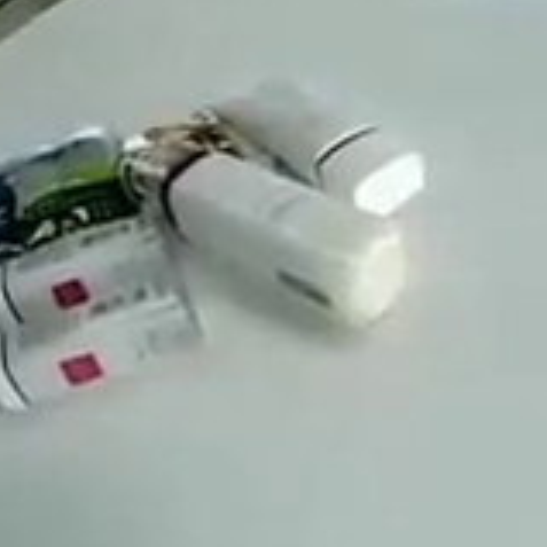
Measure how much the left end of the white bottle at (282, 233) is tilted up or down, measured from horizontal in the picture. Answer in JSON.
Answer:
{"direction": "up", "degrees": 27}
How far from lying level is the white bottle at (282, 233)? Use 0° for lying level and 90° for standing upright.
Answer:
2 deg.
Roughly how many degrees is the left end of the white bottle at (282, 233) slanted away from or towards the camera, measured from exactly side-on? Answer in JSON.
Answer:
{"direction": "away", "degrees": 41}
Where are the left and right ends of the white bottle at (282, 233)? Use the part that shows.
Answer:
(166, 172) and (399, 292)
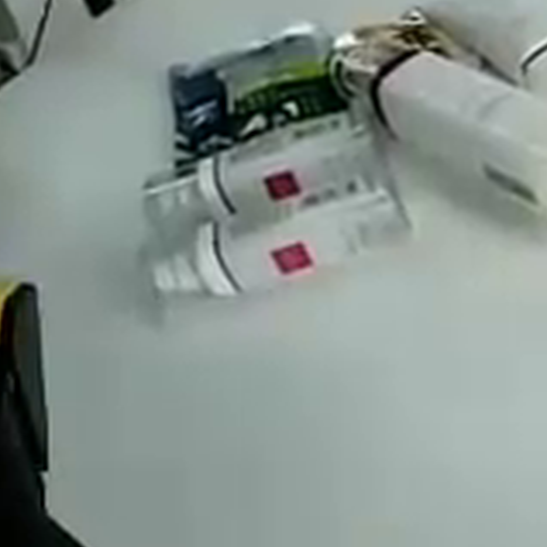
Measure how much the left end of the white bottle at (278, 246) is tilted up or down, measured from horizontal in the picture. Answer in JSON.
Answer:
{"direction": "down", "degrees": 18}
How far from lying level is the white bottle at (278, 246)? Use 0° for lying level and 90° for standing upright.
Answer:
0 deg.
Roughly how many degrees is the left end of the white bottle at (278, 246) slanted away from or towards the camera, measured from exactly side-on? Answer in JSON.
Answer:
{"direction": "away", "degrees": 11}
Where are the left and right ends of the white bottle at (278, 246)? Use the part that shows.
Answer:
(155, 283) and (401, 204)
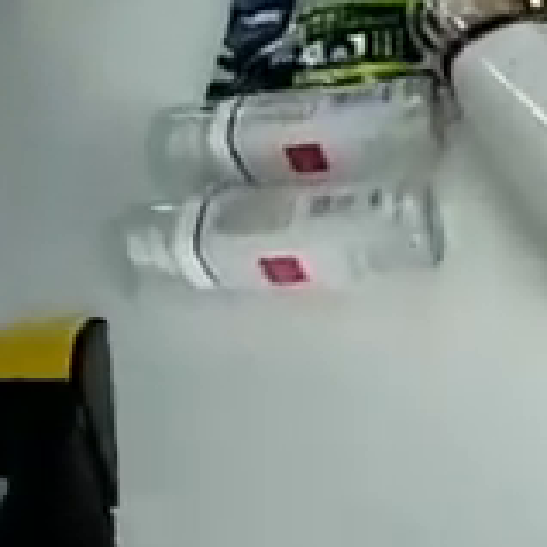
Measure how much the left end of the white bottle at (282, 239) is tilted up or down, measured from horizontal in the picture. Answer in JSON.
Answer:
{"direction": "down", "degrees": 2}
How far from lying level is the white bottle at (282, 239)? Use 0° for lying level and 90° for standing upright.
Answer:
1 deg.
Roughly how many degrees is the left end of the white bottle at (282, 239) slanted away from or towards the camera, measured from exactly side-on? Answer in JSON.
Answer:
{"direction": "away", "degrees": 23}
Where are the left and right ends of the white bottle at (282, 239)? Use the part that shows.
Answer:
(126, 241) and (439, 229)
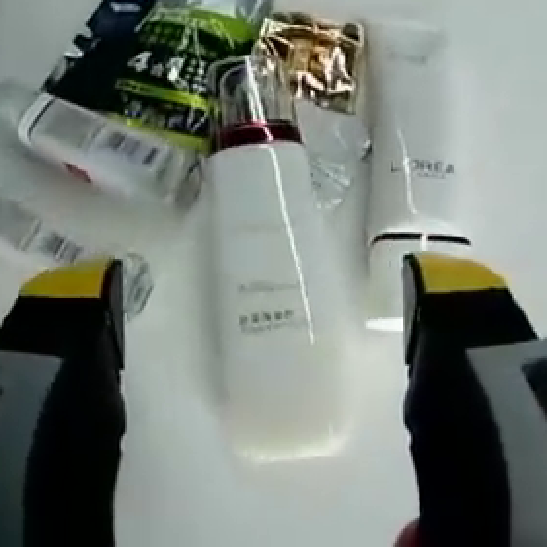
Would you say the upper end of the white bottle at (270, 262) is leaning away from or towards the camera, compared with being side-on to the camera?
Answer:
Away.
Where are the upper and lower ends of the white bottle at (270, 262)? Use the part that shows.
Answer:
(251, 58) and (290, 459)
